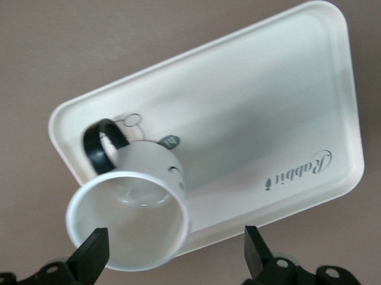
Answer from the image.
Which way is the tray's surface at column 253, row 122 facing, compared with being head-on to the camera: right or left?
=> Right.
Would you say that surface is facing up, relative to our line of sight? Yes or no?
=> No.
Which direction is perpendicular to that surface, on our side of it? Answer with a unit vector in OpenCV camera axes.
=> (0.08, 0.32, -0.94)
